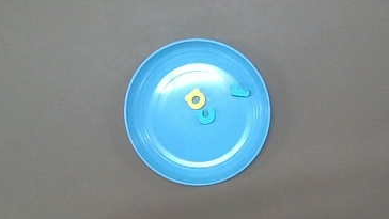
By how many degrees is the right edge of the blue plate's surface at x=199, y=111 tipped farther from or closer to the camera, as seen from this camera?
1 degree closer to the camera

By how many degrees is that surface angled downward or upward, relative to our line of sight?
2 degrees downward

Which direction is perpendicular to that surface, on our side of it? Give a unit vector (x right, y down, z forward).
x=-0.02, y=0.03, z=-1.00

